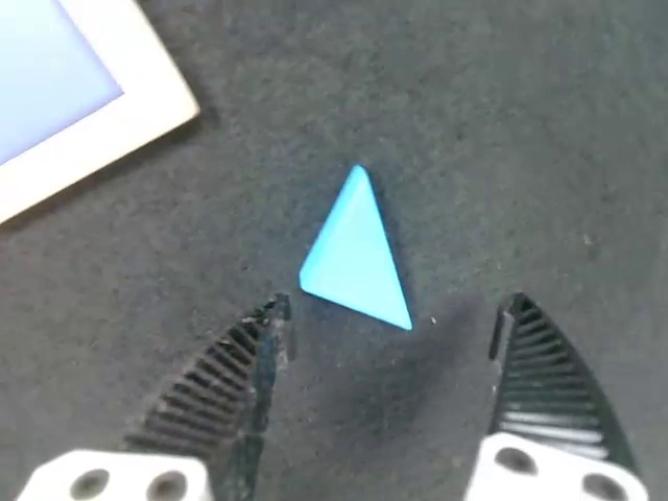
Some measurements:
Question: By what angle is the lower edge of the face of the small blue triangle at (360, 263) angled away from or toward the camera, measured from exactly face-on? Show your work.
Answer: Normal (right, down, forward): x=0.10, y=0.38, z=-0.92
Result: Away from the camera by 24°.

